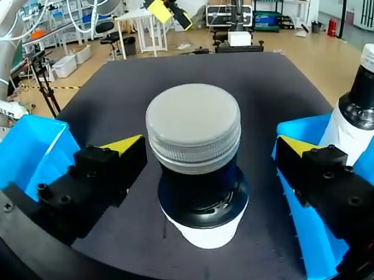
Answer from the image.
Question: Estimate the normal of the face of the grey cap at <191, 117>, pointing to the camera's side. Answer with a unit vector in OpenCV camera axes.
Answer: x=-0.14, y=-0.57, z=-0.81

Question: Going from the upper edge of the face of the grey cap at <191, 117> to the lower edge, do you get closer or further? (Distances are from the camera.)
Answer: Closer

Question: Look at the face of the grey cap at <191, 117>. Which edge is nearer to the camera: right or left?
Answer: The right edge

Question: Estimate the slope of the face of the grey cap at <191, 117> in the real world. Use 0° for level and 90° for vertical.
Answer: 6°

